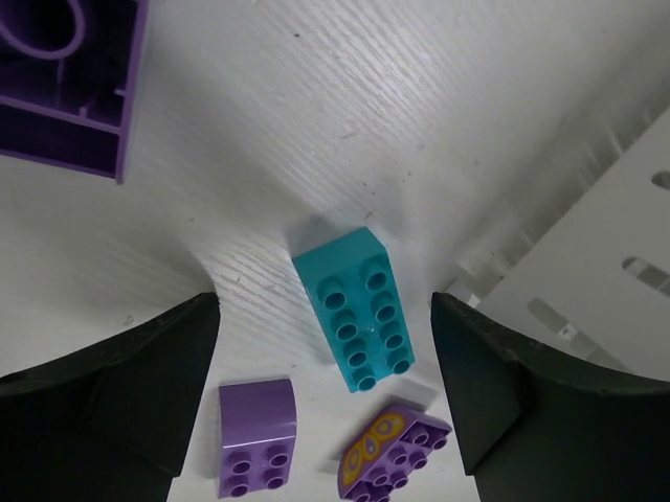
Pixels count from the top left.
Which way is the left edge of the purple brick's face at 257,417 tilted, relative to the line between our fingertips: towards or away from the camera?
towards the camera
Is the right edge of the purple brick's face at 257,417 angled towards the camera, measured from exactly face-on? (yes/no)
no
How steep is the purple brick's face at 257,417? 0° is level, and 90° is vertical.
57 degrees
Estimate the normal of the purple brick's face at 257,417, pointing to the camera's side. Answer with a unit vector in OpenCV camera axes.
(0.30, -0.47, -0.83)
